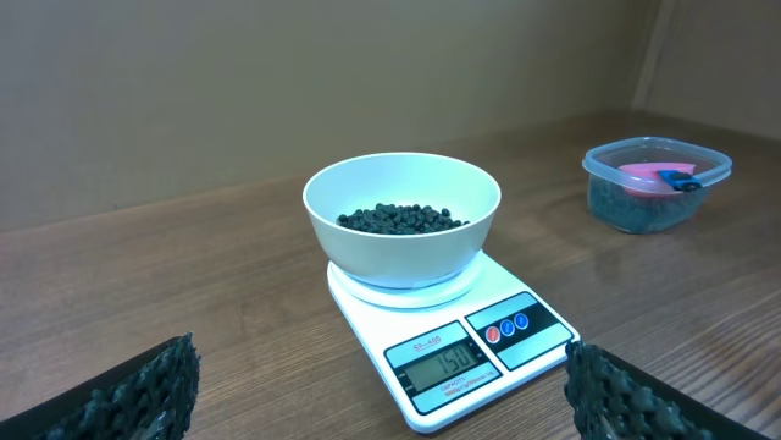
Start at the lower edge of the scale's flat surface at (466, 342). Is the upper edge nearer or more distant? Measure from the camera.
More distant.
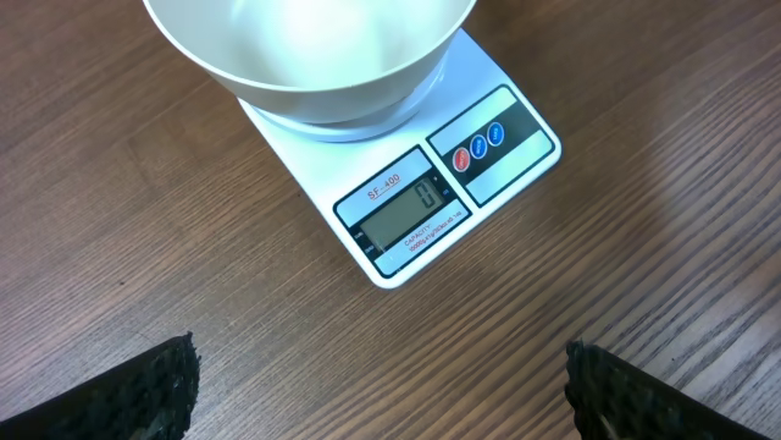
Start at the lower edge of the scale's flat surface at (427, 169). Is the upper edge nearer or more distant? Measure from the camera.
More distant.
